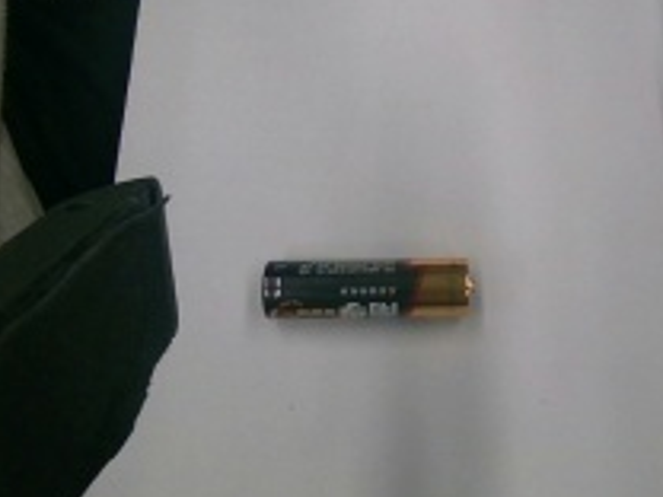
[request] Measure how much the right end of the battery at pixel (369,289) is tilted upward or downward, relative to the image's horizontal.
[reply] Up by 1°.
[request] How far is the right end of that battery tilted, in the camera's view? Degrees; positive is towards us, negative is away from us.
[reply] 4
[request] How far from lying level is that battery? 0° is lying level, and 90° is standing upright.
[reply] 0°.
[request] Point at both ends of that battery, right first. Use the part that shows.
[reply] (473,287) and (262,291)
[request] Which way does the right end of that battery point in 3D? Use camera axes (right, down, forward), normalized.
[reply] x=0.99, y=-0.01, z=-0.13
